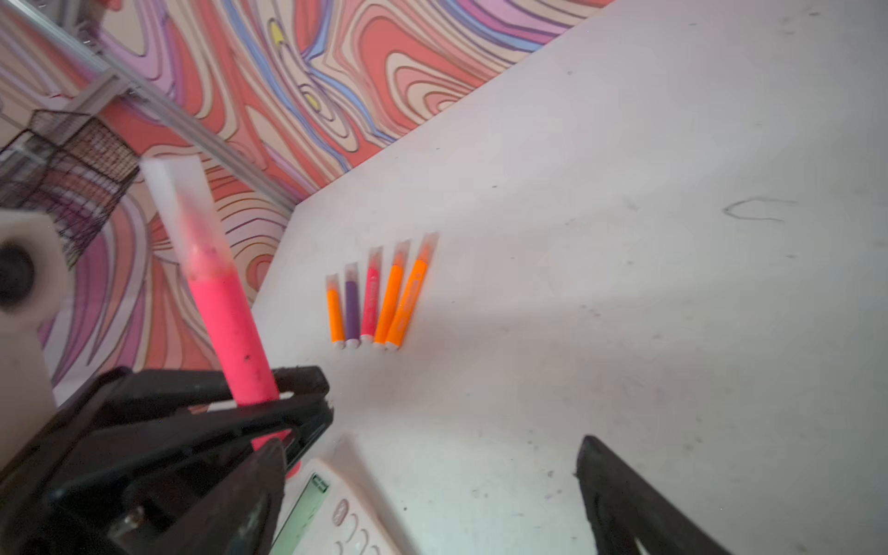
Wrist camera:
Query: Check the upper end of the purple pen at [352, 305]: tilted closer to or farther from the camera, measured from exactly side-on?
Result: Farther
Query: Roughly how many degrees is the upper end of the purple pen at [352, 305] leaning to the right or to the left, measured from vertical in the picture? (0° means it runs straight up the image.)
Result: 2 degrees left
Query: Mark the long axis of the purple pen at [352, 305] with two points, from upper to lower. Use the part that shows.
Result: [350, 263] and [353, 347]
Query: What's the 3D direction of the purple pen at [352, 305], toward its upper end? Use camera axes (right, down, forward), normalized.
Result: (-0.23, -0.67, 0.70)
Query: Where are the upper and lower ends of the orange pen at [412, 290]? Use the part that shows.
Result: [433, 232] and [390, 350]
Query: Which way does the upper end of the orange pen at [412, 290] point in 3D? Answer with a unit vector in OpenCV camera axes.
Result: (0.29, -0.85, 0.43)
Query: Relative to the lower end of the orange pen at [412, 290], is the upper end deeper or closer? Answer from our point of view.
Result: Deeper
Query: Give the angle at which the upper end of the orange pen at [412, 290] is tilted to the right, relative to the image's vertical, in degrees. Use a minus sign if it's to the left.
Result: 20
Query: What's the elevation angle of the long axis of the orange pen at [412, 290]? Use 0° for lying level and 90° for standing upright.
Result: 3 degrees
